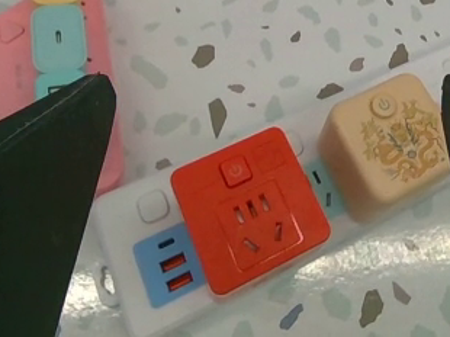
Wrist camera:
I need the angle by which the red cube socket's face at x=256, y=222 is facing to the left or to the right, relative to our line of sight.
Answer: 3 deg right
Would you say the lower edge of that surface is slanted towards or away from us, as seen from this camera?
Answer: Towards
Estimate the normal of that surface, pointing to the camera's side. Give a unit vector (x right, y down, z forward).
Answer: (-0.01, -0.25, -0.97)
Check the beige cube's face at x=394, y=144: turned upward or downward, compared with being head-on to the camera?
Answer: Up
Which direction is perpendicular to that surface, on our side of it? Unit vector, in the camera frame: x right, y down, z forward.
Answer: (-0.02, -0.26, -0.97)
